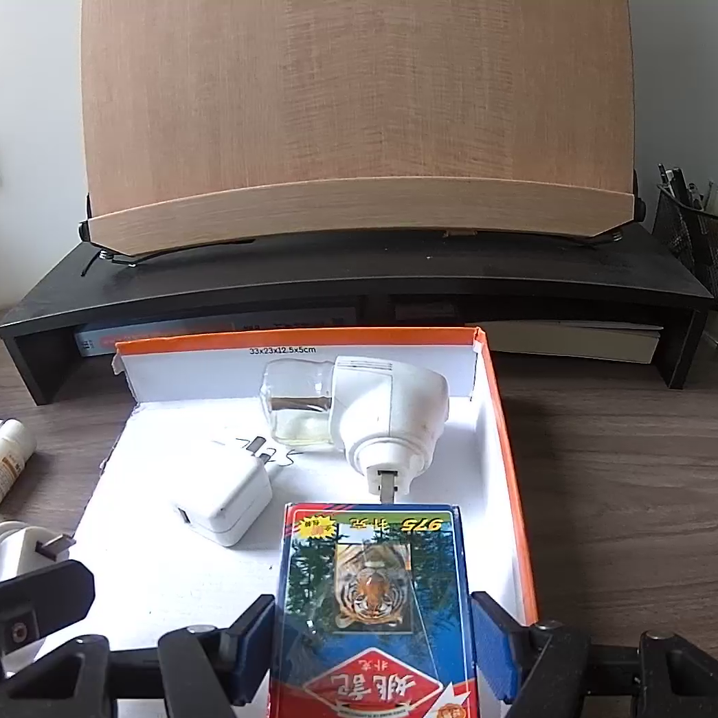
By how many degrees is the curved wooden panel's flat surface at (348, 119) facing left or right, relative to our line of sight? Left by 5°.
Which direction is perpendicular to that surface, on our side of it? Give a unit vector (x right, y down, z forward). [-0.06, 0.33, -0.94]
